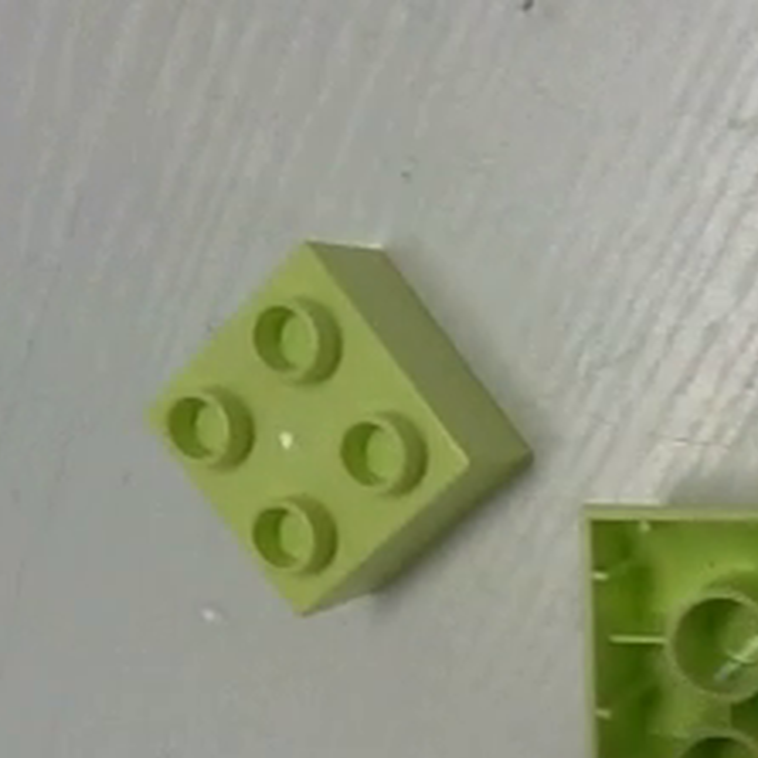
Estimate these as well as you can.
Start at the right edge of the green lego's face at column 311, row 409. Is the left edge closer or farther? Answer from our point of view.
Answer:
farther
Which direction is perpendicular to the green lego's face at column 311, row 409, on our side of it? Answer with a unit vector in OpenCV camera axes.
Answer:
x=-0.43, y=0.03, z=-0.90
